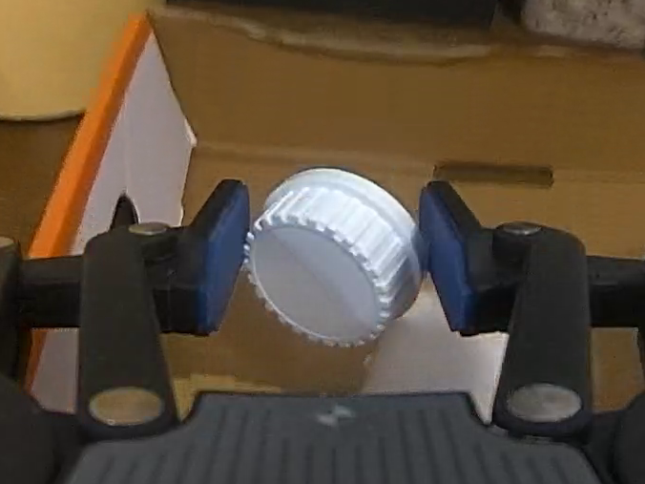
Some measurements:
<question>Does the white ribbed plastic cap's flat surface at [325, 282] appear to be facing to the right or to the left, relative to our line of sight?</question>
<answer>Left.</answer>
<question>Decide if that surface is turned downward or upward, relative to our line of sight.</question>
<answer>Down.</answer>
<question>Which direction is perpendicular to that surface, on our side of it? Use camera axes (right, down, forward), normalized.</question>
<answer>(-0.36, 0.55, -0.76)</answer>
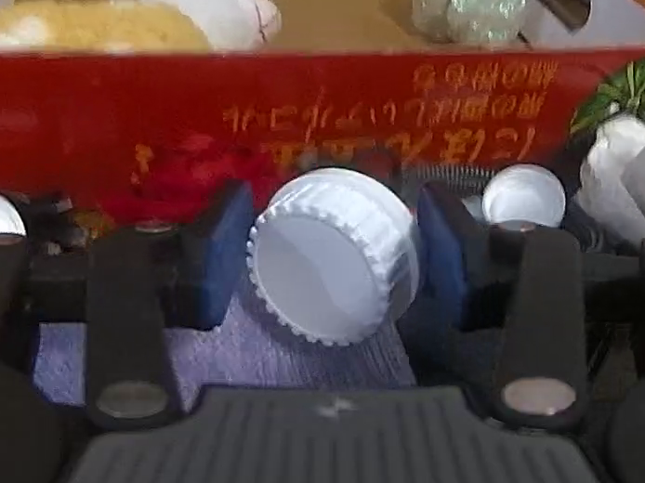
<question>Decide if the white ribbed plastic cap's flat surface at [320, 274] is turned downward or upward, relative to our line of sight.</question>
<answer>Down.</answer>
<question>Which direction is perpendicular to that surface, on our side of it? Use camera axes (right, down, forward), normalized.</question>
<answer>(-0.36, 0.39, -0.85)</answer>
